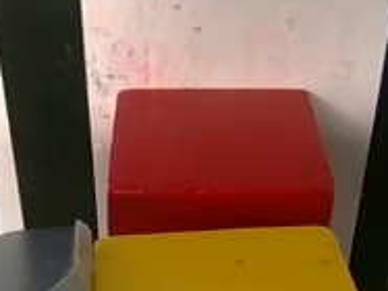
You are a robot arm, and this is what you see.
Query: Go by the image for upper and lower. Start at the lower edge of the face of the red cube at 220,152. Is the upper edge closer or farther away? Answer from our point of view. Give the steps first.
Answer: Normal (right, down, forward): x=0.04, y=-0.86, z=-0.51
Result: Farther away.
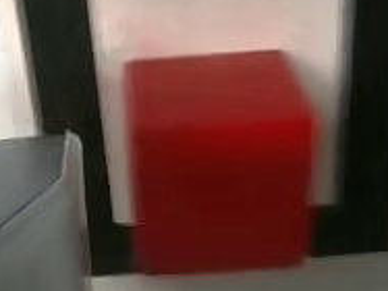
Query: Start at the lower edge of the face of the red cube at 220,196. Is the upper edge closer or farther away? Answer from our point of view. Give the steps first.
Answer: Normal (right, down, forward): x=0.10, y=0.44, z=-0.89
Result: Closer.
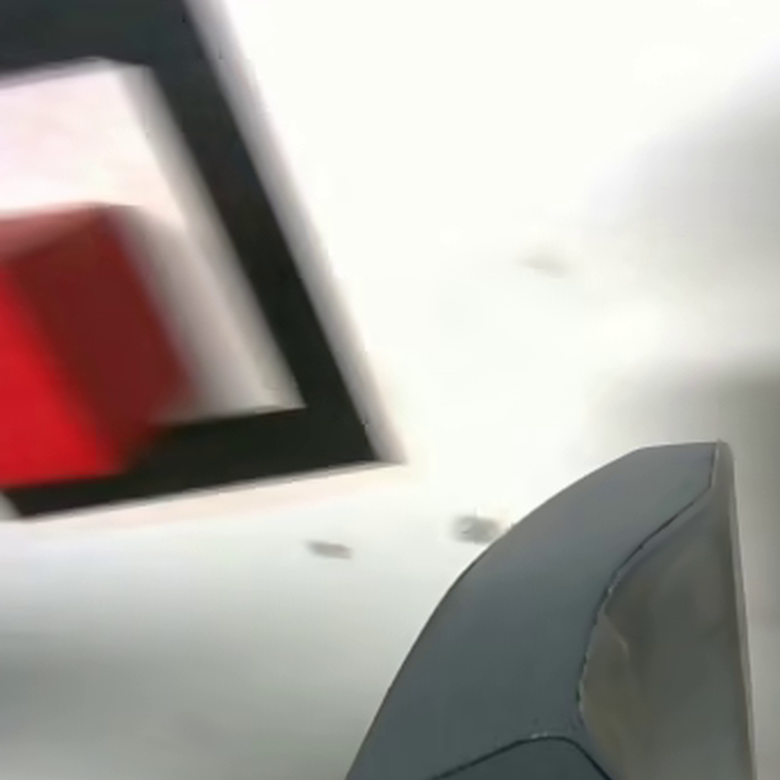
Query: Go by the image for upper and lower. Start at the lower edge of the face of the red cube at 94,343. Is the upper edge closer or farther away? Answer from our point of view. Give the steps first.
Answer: Normal (right, down, forward): x=0.94, y=-0.16, z=-0.31
Result: Farther away.
